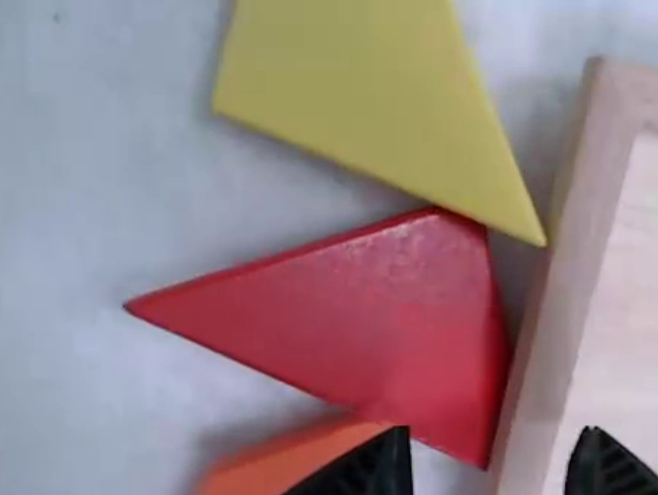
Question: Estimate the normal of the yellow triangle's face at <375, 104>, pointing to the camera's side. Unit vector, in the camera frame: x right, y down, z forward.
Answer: [-0.19, 0.08, -0.98]

